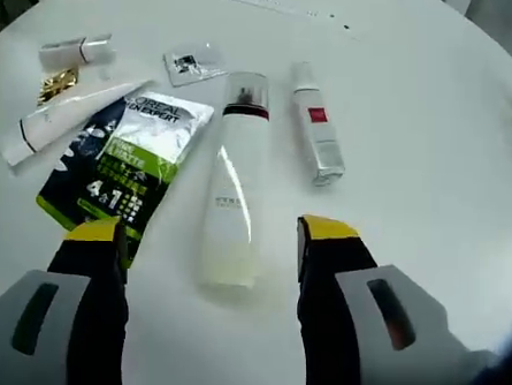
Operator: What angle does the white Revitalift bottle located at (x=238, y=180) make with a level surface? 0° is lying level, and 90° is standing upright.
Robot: 0°
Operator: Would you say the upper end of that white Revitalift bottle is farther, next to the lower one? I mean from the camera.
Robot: yes
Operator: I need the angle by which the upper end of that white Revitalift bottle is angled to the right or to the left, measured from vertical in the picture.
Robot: to the right by 7°
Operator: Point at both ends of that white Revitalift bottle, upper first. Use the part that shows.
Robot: (x=249, y=73) and (x=222, y=285)
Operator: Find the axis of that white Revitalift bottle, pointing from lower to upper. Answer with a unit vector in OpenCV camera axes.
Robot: (0.07, -0.94, 0.34)
